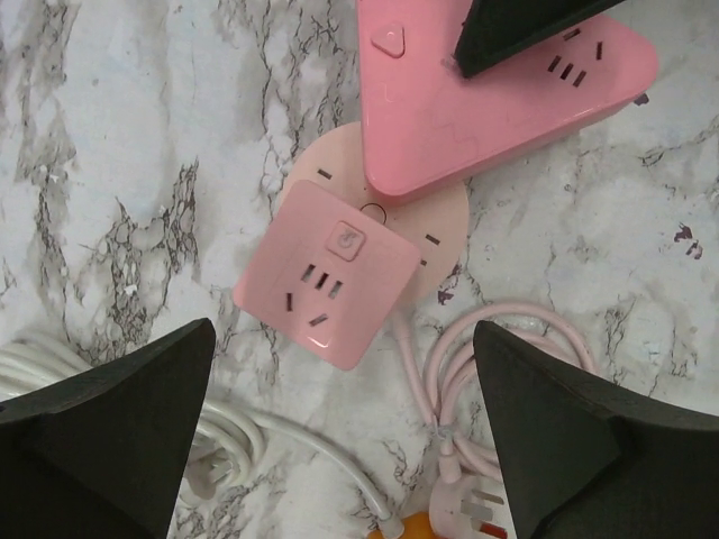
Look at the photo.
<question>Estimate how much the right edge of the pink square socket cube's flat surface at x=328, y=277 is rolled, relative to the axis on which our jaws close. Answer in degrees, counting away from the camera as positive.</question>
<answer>-5</answer>
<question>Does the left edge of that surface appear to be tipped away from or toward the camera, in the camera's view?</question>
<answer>Away</answer>
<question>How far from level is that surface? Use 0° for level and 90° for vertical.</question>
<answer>1 deg</answer>
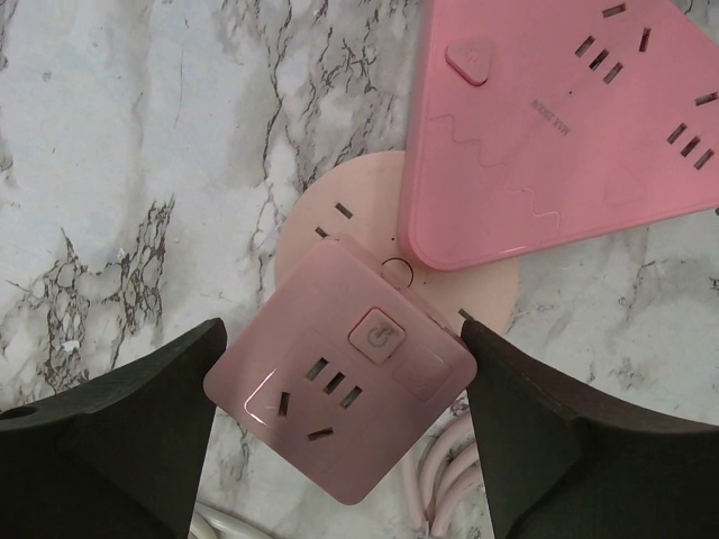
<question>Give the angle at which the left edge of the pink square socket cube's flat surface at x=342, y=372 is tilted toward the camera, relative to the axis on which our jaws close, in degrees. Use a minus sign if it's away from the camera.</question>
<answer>1</answer>
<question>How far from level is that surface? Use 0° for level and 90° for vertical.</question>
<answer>4 deg</answer>
